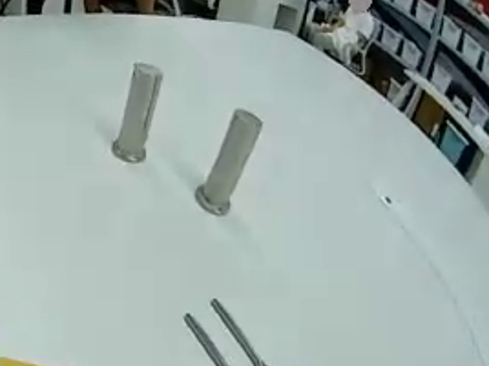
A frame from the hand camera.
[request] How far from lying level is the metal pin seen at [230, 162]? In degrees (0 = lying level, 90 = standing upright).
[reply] 87°.
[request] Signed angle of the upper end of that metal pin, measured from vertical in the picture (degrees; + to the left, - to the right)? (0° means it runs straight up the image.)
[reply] -24
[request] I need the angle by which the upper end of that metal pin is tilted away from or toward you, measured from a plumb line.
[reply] 2° away from me.
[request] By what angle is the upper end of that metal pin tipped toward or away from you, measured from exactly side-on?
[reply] 26° toward me.
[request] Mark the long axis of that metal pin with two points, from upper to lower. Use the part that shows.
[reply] [251, 113] and [206, 210]
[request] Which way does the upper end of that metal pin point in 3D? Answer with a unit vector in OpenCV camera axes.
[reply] x=0.45, y=-0.77, z=-0.45
